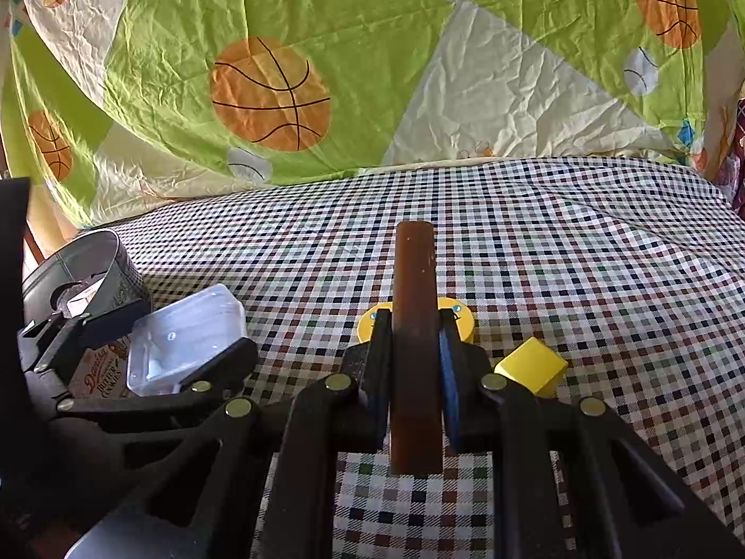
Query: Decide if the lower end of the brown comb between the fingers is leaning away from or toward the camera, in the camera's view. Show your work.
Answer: Ends: lower (417, 476); upper (414, 220)
Axis, upper to lower (right, down, forward): [-0.08, 0.80, -0.60]
Result: toward
